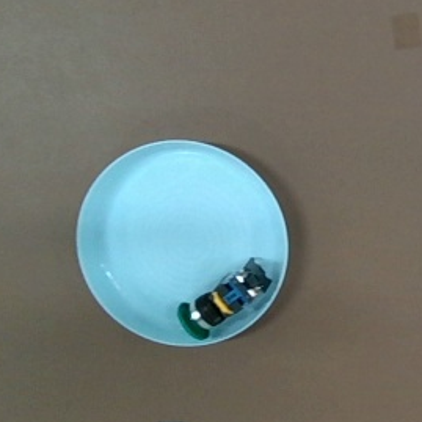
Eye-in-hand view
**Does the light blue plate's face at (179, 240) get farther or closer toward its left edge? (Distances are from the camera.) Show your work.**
Normal (right, down, forward): (-0.29, 0.15, -0.95)
Result: Farther

